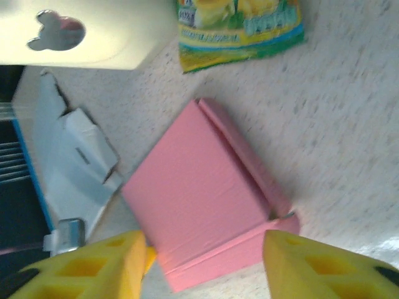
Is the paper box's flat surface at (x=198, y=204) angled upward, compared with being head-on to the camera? no
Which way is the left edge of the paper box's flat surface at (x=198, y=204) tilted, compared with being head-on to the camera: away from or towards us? away
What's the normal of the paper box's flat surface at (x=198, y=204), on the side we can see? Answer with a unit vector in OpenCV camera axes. x=-0.68, y=0.16, z=-0.72
